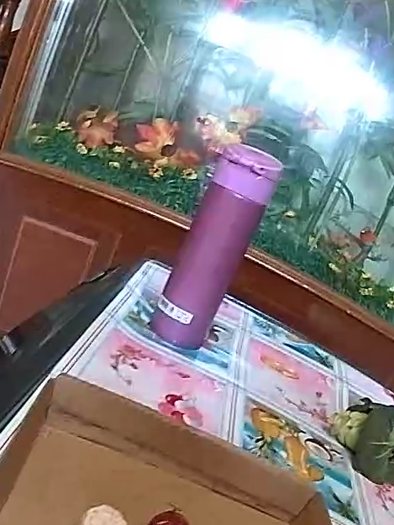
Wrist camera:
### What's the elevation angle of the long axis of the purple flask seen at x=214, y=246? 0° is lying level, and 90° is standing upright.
87 degrees

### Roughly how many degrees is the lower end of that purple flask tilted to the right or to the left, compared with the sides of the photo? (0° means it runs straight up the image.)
left by 22 degrees

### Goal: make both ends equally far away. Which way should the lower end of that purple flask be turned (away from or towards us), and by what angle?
turn it towards us by 11 degrees

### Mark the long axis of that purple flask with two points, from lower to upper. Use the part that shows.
x=174, y=346 and x=253, y=146

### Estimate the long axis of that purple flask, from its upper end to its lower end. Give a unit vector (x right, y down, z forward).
[-0.36, 0.91, 0.22]

